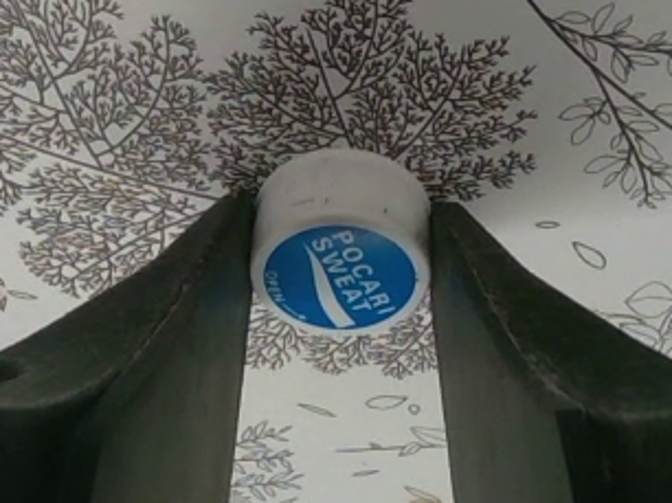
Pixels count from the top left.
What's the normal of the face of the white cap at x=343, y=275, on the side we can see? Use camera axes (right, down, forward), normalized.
[-0.03, 0.72, -0.69]
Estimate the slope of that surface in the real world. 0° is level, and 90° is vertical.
1 deg.
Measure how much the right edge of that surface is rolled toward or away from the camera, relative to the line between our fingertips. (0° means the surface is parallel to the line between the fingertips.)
1 deg toward the camera.
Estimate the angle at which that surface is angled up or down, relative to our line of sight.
48 deg down.
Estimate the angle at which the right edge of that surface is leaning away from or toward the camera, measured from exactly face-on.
2 deg toward the camera.
